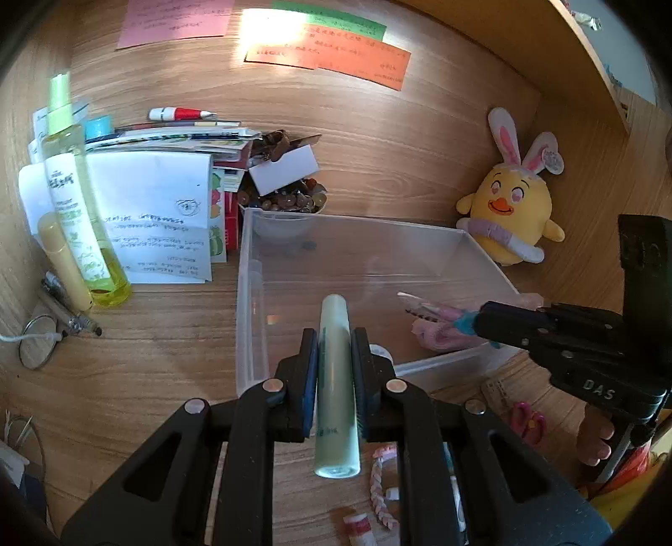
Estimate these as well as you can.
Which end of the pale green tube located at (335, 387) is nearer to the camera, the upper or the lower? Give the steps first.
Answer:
Ends: upper (333, 294); lower (338, 478)
Axis, lower to upper (right, down, forward): [-0.02, -0.54, 0.84]
Result: Lower.
